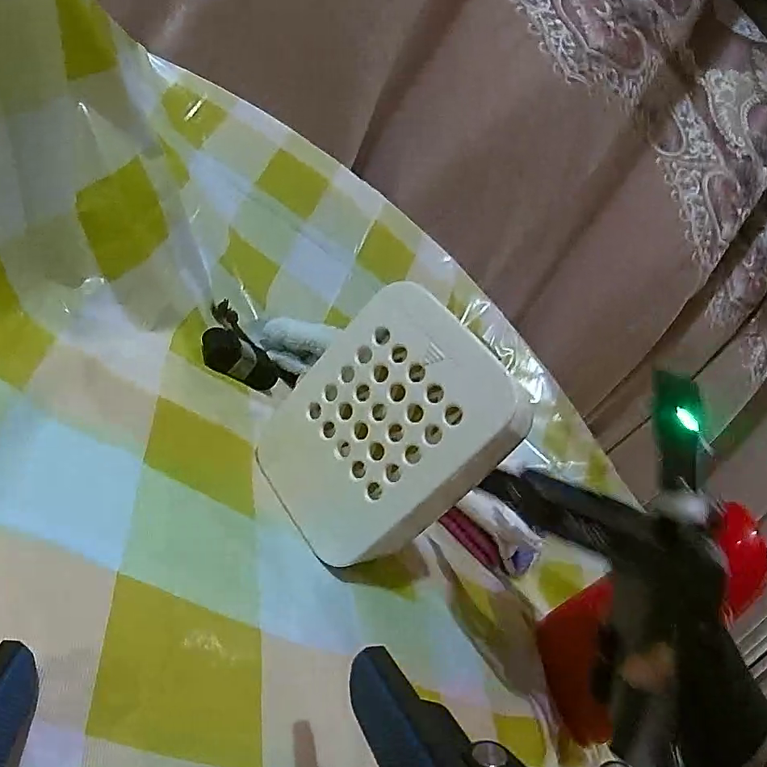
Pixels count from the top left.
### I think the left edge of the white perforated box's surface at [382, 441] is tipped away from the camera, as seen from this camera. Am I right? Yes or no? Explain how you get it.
Normal (right, down, forward): x=-0.42, y=-0.17, z=-0.89
Result: yes

